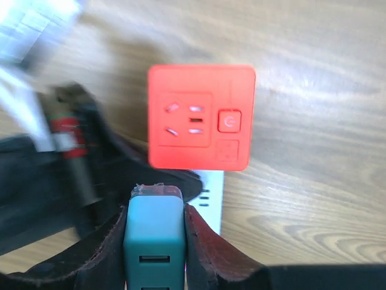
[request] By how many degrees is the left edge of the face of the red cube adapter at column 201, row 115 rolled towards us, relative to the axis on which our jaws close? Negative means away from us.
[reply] -6
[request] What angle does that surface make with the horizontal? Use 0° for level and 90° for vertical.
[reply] 4°
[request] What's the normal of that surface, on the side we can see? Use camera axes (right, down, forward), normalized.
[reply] (-0.01, 0.24, -0.97)
